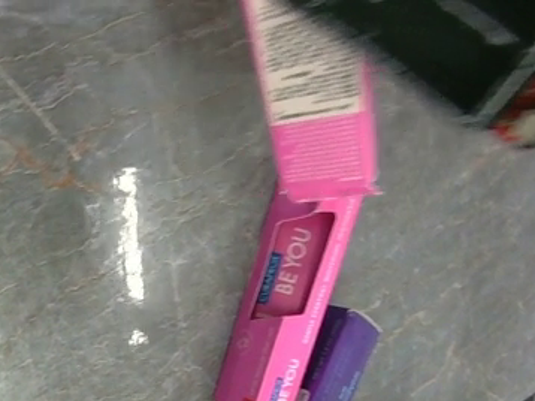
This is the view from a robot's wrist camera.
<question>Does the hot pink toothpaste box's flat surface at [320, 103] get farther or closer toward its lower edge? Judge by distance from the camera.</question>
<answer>Farther.</answer>
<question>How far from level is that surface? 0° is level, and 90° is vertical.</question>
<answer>62°.</answer>
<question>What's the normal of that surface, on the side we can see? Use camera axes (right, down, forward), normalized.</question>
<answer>[-0.18, 0.48, -0.86]</answer>
